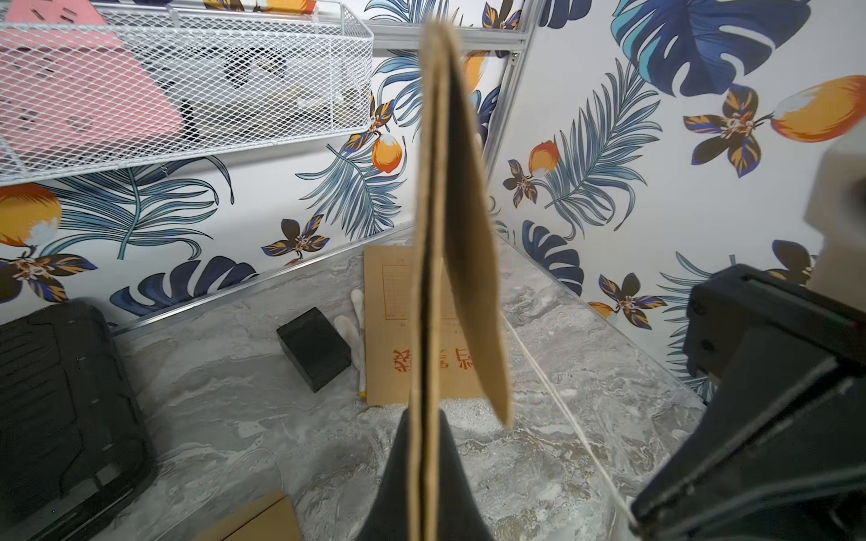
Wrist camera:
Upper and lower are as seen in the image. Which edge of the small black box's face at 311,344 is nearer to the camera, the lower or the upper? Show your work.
Normal (right, down, forward): [0.13, -0.63, -0.77]
Result: lower
